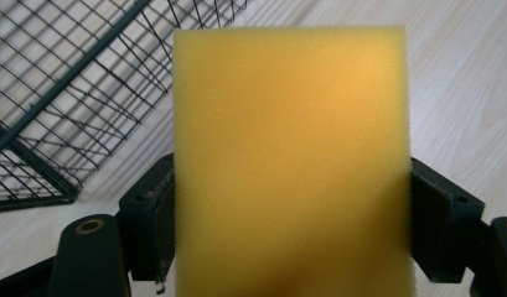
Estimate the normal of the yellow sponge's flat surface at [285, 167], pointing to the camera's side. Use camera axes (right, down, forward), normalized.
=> [-0.03, 0.01, -1.00]
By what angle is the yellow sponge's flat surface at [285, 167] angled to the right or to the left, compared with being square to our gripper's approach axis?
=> 0 degrees
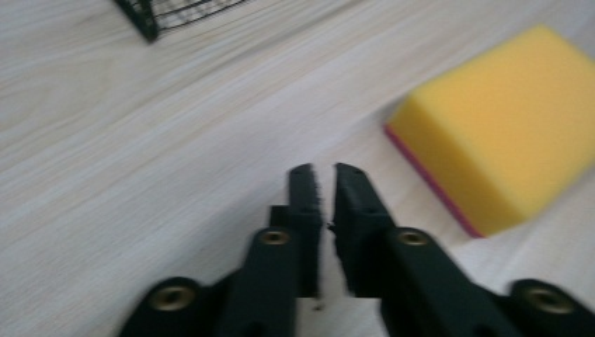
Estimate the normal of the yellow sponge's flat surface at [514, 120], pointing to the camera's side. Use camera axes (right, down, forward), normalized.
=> [0.13, -0.42, -0.90]
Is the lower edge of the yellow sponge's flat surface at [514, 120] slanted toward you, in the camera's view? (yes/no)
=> yes
